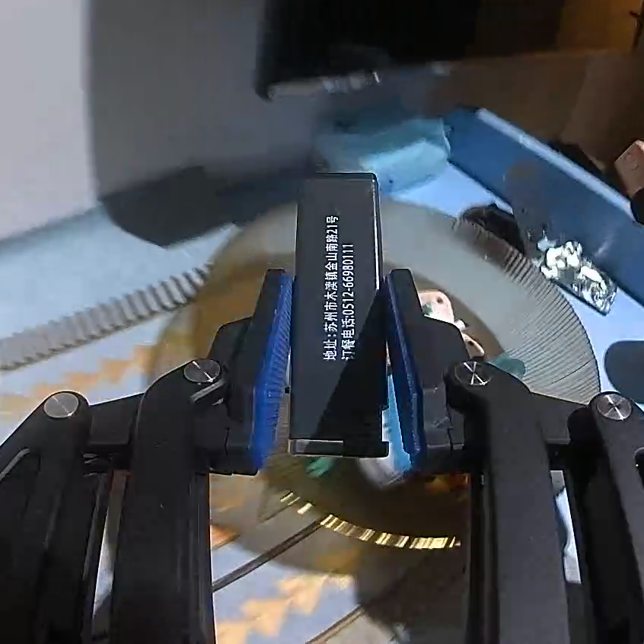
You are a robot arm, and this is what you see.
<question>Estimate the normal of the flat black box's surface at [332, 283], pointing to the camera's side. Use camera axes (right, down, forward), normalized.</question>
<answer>x=-0.02, y=-0.32, z=-0.95</answer>
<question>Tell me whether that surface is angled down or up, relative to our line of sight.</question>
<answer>up</answer>
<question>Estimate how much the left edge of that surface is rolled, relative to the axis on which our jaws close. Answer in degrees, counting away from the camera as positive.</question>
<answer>0</answer>
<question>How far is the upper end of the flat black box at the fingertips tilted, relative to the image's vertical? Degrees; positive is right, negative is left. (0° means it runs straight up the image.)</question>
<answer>1</answer>
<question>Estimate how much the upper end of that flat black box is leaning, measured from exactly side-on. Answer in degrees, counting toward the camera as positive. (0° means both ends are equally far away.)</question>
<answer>-20</answer>
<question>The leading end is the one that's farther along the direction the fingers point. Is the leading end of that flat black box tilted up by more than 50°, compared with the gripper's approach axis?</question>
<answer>nope</answer>
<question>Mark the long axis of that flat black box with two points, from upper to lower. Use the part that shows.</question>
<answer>[339, 172] and [332, 457]</answer>
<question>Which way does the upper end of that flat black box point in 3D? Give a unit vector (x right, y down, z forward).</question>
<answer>x=0.04, y=-0.95, z=0.30</answer>
